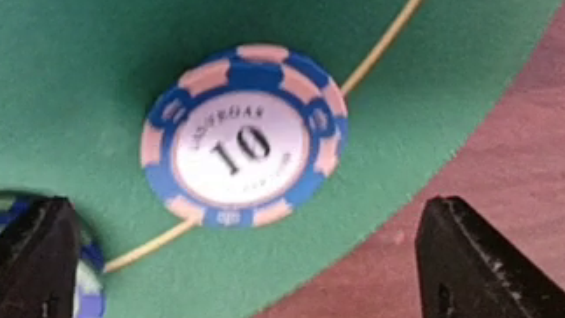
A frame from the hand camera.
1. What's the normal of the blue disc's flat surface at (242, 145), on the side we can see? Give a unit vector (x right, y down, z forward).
x=0.24, y=0.49, z=-0.84
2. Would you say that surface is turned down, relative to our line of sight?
yes
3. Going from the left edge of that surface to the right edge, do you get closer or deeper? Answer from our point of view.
deeper
